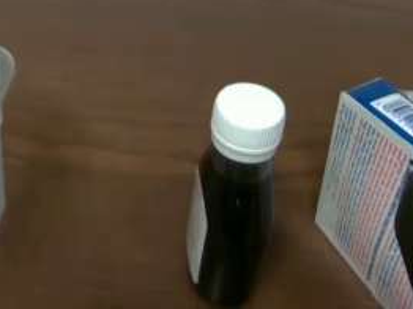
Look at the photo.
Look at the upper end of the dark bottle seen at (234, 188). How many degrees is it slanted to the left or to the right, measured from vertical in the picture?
8° right
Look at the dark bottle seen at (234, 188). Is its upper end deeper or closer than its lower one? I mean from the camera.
closer
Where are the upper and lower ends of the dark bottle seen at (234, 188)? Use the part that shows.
(248, 83) and (217, 304)
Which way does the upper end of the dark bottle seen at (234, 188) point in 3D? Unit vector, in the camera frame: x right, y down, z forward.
(0.10, -0.79, -0.61)
